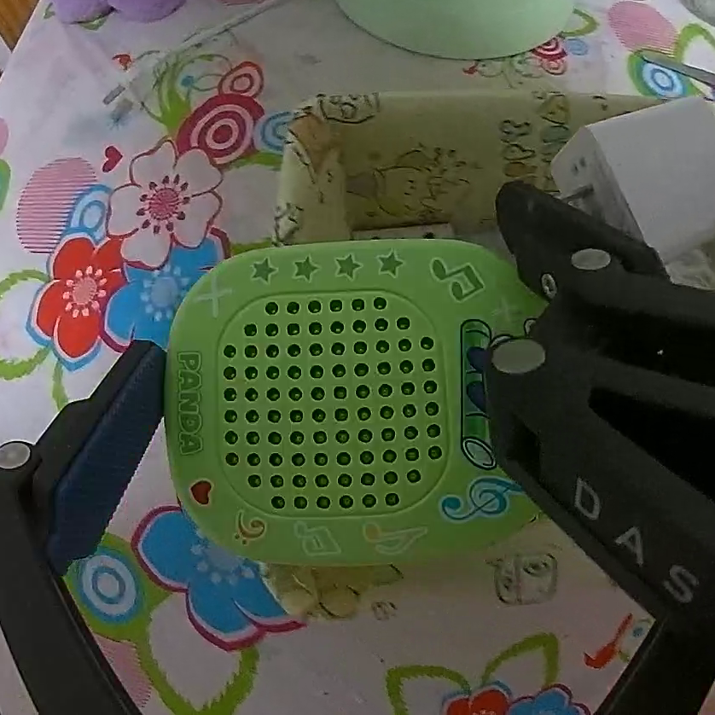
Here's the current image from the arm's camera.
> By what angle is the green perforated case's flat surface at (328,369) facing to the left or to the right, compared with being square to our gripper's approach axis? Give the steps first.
Normal (right, down, forward): (-0.03, -0.12, -0.99)
Fingers: (0.01, -0.53, 0.85)
Result: 2° left.
